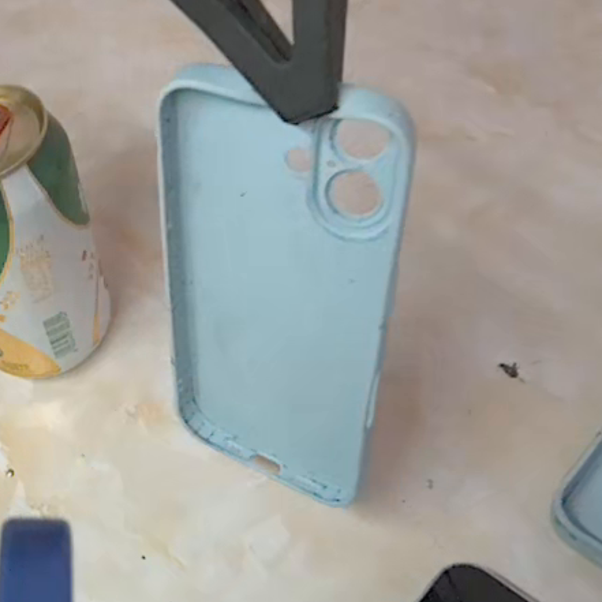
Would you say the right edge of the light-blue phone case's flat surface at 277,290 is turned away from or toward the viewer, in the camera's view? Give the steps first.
Normal (right, down, forward): [-0.44, 0.60, -0.67]
Result: toward the viewer
